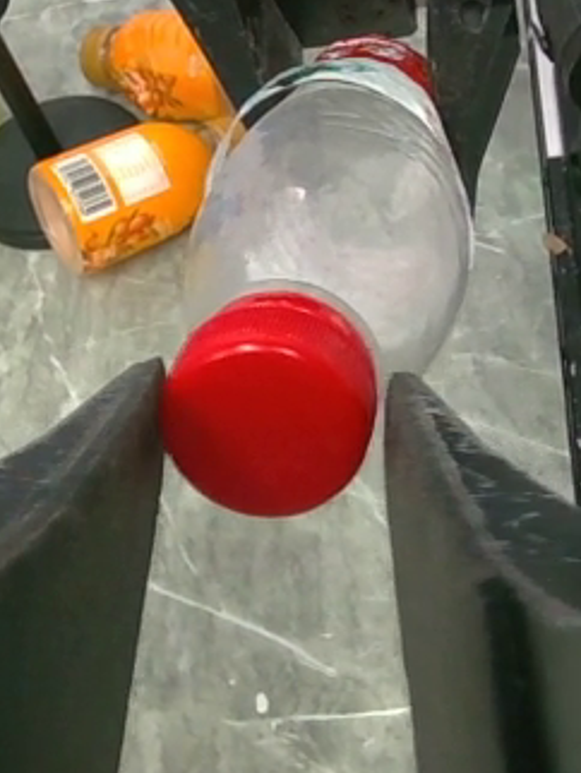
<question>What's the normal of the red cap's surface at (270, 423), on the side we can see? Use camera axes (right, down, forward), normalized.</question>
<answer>(-0.10, 0.49, -0.87)</answer>
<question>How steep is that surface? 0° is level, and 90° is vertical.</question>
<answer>58 degrees</answer>
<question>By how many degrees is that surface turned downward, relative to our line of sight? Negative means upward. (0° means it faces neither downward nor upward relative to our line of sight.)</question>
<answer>32</answer>
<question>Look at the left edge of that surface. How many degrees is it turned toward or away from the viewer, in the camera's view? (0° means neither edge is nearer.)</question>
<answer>away by 8 degrees</answer>
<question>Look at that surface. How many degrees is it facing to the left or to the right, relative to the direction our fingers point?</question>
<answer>left by 4 degrees</answer>
